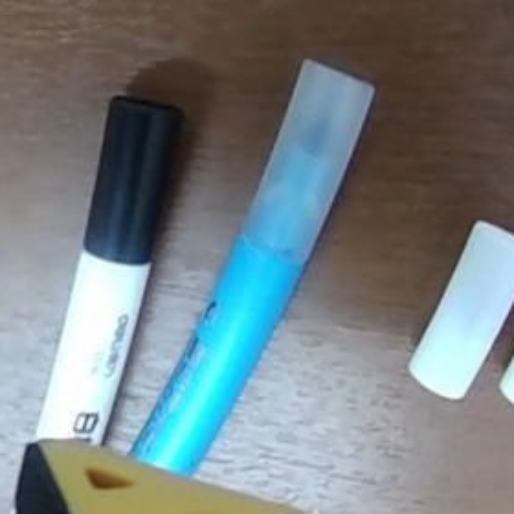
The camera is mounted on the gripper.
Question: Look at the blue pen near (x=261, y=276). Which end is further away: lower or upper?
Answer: lower

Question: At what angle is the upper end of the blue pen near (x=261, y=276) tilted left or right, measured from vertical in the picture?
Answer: 25° right

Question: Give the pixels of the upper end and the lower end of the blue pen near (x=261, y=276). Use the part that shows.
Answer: (x=340, y=73) and (x=159, y=469)

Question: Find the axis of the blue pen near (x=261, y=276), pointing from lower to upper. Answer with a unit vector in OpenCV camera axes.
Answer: [0.39, -0.89, -0.23]

